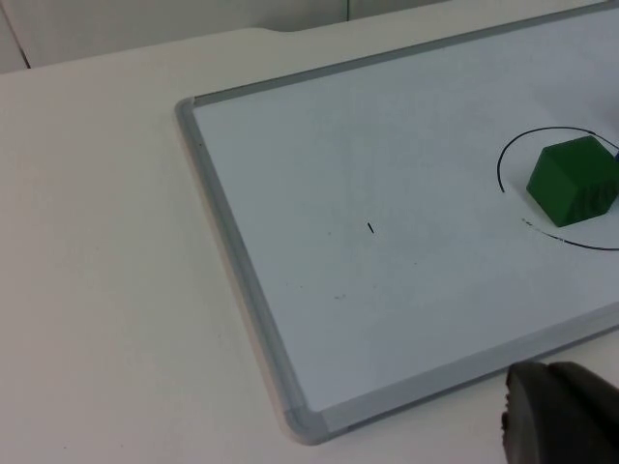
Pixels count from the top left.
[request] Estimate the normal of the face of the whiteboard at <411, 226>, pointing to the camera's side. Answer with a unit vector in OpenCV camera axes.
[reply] x=-0.02, y=-0.66, z=-0.75
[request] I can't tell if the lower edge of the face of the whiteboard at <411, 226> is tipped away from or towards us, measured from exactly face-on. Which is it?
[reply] towards
